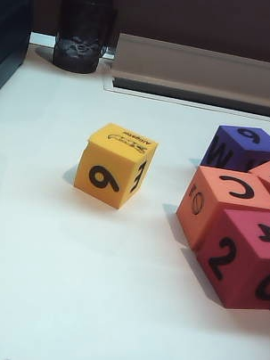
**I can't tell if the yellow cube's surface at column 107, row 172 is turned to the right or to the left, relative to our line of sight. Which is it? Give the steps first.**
Normal (right, down, forward): x=-0.39, y=0.37, z=-0.84
Result: Left.

